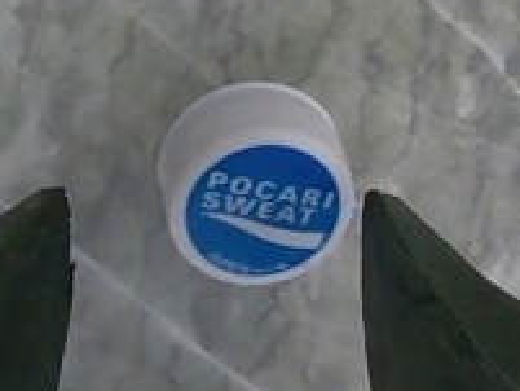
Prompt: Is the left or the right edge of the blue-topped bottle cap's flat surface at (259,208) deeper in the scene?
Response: the right edge

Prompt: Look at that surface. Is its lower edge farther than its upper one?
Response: yep

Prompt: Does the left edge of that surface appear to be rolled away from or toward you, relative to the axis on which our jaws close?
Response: toward me

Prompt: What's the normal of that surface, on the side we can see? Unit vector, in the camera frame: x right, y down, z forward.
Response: x=0.14, y=0.55, z=-0.82

